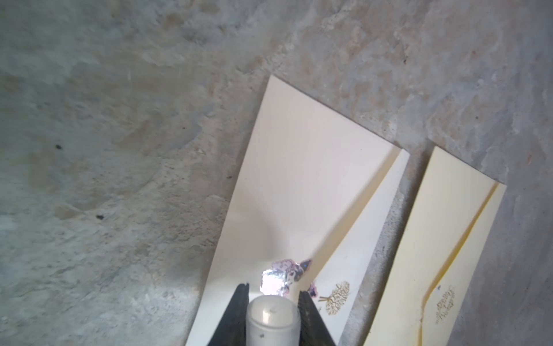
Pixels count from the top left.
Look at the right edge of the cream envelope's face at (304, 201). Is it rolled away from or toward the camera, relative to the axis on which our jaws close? Away.
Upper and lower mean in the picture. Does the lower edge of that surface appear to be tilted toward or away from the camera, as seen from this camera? Away.
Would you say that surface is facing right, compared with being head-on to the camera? Yes.
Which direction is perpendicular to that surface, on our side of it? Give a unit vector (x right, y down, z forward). (0.33, 0.12, -0.94)
